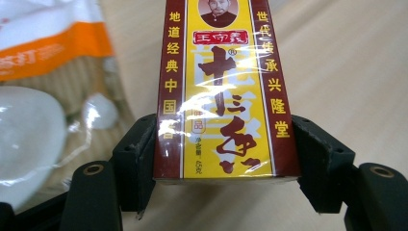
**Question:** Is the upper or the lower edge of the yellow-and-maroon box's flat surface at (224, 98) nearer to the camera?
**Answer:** The lower edge.

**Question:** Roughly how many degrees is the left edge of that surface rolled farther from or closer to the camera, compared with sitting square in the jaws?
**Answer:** 0°.

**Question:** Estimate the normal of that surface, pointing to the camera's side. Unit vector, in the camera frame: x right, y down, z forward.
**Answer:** (0.01, -0.39, -0.92)

